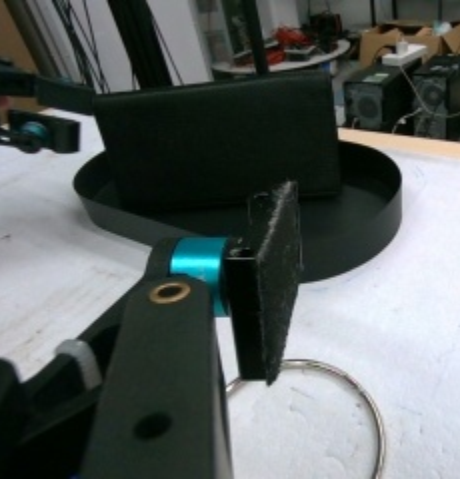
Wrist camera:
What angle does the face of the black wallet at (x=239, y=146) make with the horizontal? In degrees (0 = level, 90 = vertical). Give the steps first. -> Normal (right, down, forward): (-0.34, 0.21, -0.92)
Up: (-0.25, -0.80, -0.54)
Result: 65 deg
